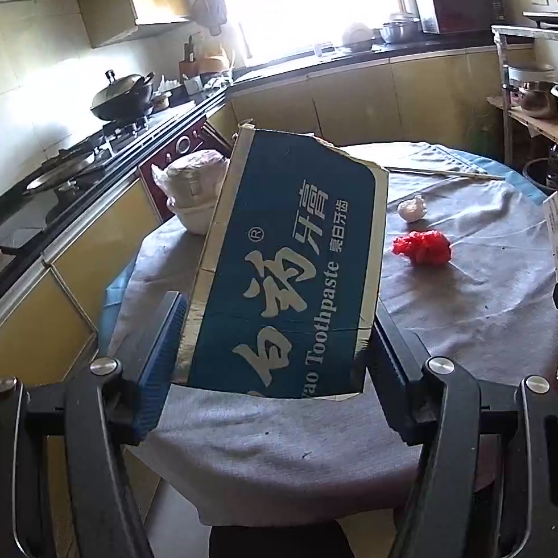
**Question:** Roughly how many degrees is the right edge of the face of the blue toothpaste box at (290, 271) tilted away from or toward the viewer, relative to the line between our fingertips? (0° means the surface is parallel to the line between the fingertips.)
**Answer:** 6 degrees away from the viewer

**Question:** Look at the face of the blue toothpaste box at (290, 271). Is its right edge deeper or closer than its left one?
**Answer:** deeper

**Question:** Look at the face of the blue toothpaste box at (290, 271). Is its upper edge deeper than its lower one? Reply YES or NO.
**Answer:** YES

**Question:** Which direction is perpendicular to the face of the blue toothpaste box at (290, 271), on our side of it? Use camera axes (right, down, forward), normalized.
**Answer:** [0.14, -0.15, -0.98]

